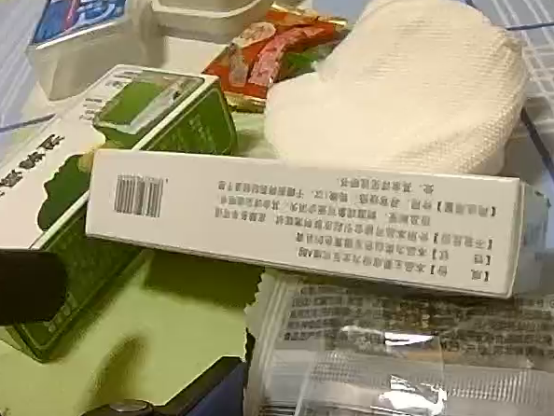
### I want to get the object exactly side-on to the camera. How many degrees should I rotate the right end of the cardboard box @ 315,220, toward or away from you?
Turn it 37 degrees away from me.

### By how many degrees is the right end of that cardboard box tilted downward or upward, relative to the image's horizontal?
8 degrees down.

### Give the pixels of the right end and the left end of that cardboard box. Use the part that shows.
542,252 and 90,187

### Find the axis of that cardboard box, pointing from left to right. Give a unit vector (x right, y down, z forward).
(0.80, 0.11, -0.59)

